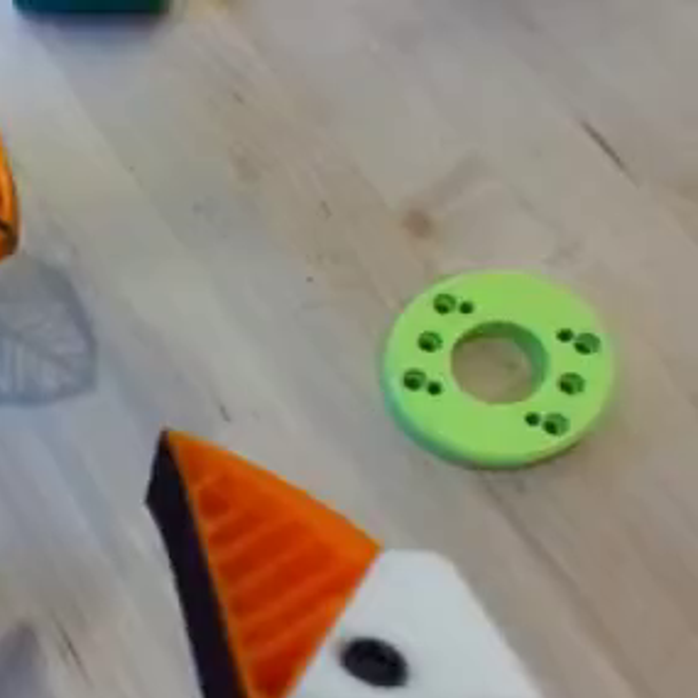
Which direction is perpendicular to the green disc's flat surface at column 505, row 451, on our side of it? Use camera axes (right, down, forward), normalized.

x=0.11, y=-0.31, z=-0.94

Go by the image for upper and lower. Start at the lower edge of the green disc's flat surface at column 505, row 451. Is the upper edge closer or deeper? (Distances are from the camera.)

deeper

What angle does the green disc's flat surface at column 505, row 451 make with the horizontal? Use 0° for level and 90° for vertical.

1 degree

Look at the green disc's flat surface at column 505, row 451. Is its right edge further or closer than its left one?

further

